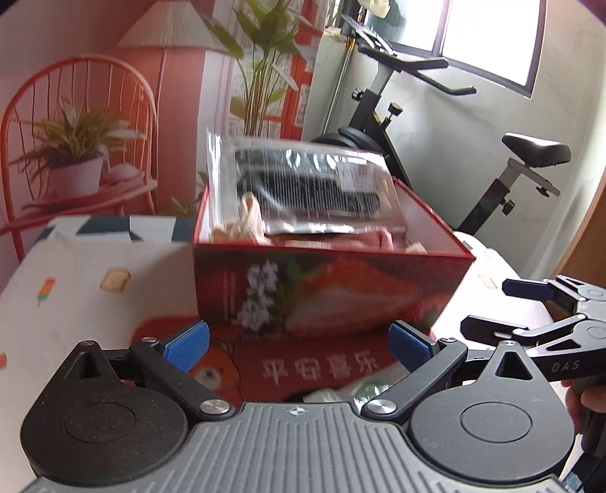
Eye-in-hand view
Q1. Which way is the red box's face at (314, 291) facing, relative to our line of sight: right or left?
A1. Right

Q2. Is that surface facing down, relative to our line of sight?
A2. Yes

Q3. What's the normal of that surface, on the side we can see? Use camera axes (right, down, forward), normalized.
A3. x=0.17, y=0.58, z=-0.80

